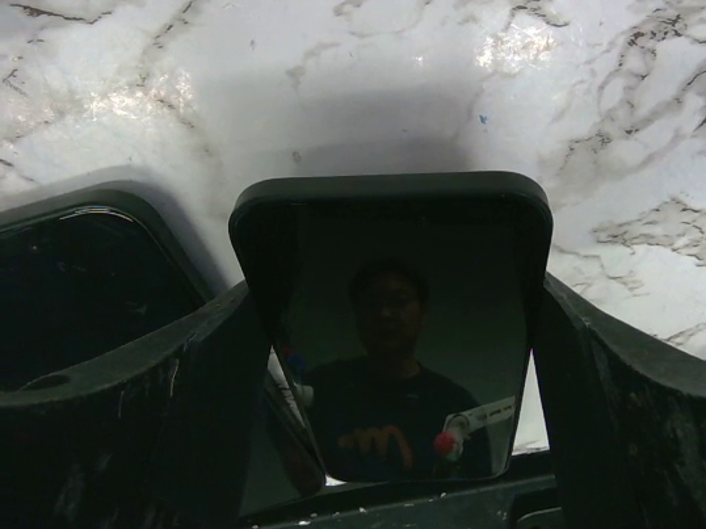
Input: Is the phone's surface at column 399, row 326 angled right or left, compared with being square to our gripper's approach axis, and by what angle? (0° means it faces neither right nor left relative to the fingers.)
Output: 1 degree left
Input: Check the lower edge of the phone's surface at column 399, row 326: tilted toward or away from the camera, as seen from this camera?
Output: away from the camera
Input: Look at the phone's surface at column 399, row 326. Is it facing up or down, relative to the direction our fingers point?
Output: up
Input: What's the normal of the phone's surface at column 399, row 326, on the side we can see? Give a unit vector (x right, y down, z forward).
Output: [-0.11, 0.68, -0.73]
